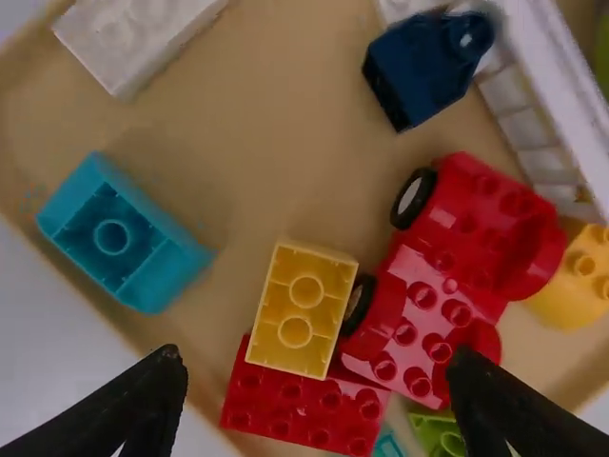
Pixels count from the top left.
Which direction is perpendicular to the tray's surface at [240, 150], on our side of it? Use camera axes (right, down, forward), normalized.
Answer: (0.02, 0.09, -1.00)
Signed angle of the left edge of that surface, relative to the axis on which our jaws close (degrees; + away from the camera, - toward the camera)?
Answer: -3
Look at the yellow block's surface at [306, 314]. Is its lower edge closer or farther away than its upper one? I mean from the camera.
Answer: farther away
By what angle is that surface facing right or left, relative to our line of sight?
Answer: left by 2 degrees
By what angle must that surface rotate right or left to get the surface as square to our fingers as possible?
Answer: 0 degrees
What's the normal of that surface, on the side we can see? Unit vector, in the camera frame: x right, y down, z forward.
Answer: (-0.03, 0.07, -1.00)
